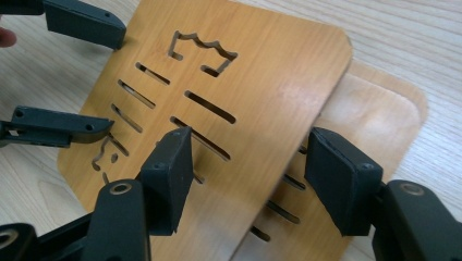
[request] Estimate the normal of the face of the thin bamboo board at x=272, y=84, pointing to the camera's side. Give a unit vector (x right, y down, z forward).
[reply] (-0.41, -0.19, -0.89)
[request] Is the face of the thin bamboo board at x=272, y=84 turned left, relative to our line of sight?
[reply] Yes.
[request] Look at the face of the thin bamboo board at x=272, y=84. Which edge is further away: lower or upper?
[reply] Upper.
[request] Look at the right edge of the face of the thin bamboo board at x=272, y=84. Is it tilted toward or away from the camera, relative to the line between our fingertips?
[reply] Toward.
